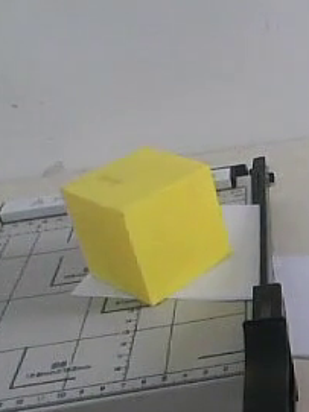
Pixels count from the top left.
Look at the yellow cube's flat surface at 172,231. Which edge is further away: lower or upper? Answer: The lower edge.
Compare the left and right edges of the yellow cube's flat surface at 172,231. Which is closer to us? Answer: The left edge.
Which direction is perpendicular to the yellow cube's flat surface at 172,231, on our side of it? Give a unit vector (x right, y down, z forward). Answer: [0.58, 0.26, -0.78]
